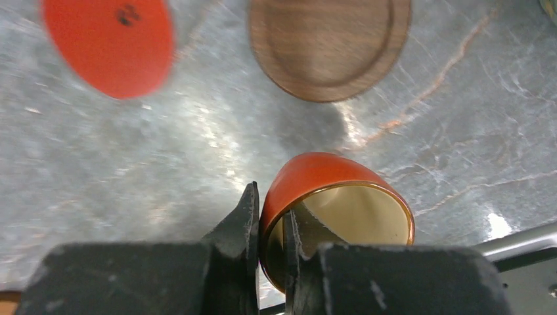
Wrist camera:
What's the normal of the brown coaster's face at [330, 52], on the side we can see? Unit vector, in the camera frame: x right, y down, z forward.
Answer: (-0.04, 0.35, -0.94)
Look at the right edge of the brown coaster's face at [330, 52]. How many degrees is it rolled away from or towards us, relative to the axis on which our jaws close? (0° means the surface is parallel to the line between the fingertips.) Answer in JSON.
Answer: {"direction": "towards", "degrees": 3}
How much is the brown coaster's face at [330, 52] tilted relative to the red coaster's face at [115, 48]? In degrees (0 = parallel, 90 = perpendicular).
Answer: 2 degrees.
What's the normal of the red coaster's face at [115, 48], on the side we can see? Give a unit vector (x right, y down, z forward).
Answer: (-0.05, 0.37, -0.93)
